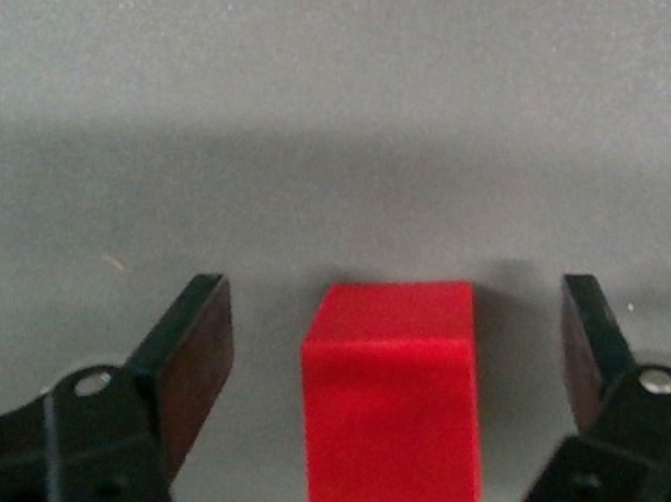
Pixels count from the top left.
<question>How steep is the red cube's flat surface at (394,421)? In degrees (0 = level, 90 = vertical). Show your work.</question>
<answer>Normal (right, down, forward): [-0.13, 0.26, -0.96]
Up: [-0.12, 0.27, -0.96]
Result: 1 degree</answer>
